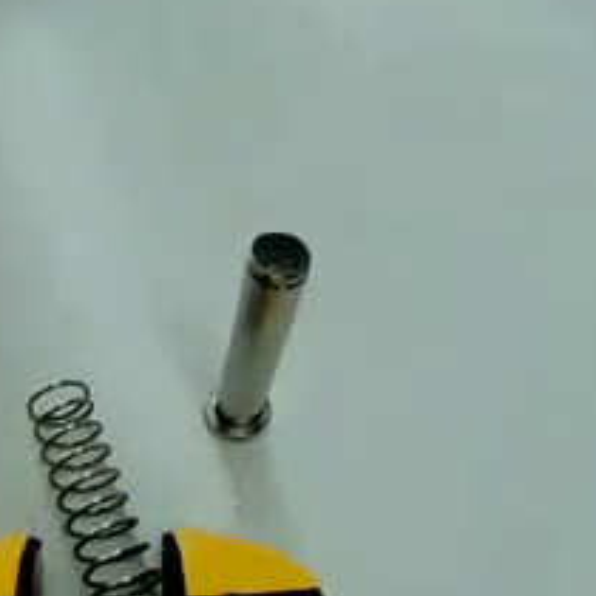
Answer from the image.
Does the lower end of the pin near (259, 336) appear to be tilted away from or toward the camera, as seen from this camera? Away from the camera
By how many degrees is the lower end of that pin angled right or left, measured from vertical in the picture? 15° left
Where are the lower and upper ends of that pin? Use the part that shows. (230, 438) and (284, 232)
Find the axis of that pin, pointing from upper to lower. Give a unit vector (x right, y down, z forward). [-0.19, 0.63, 0.75]
